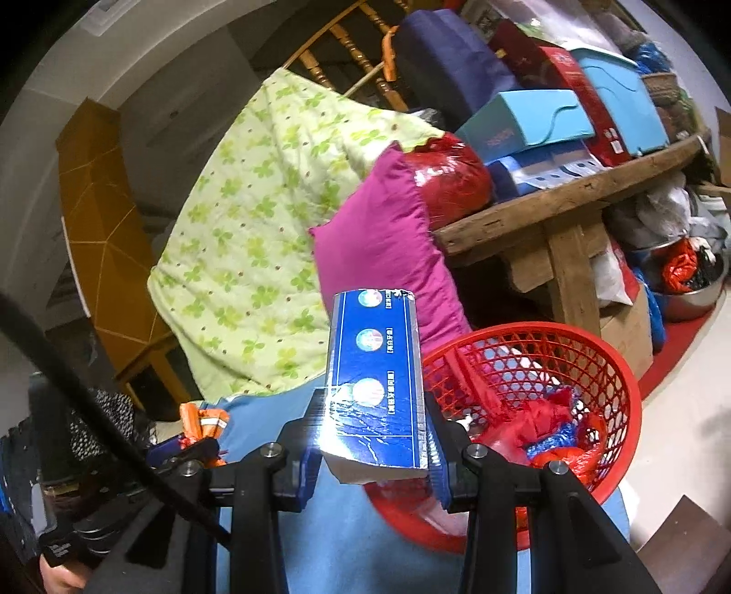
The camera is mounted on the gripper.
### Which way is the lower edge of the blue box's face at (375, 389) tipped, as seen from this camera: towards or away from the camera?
towards

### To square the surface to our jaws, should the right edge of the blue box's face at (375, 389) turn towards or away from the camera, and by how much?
turn it 1 degree towards the camera

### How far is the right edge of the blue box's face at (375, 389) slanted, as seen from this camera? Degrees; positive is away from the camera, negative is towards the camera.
2

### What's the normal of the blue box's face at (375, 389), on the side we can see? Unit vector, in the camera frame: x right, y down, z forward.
[0.01, -0.68, -0.73]

